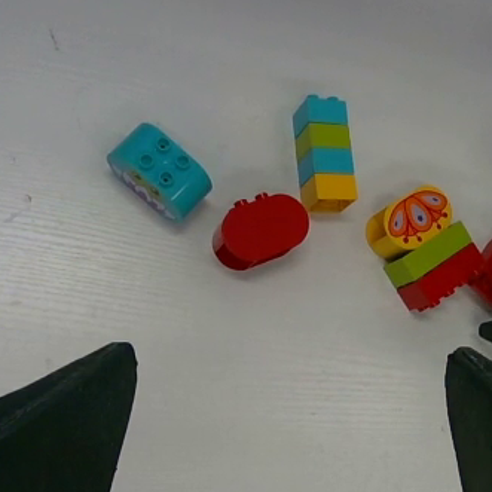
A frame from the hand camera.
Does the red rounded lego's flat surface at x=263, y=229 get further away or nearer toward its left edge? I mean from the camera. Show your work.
Normal (right, down, forward): [0.24, -0.24, -0.94]
Result: nearer
